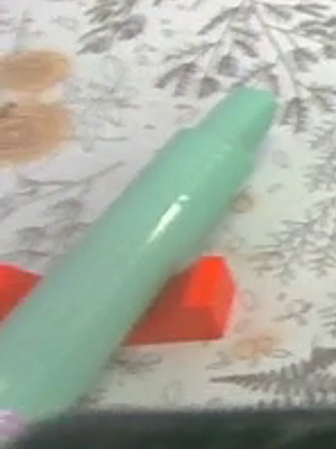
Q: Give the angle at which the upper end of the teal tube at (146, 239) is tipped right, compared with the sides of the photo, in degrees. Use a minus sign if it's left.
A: 38
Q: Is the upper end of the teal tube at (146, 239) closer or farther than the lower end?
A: farther
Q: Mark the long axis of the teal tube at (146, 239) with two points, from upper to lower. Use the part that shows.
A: (261, 89) and (7, 415)
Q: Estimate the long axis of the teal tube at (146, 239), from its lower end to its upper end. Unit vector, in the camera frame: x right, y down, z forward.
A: [0.43, -0.76, 0.49]
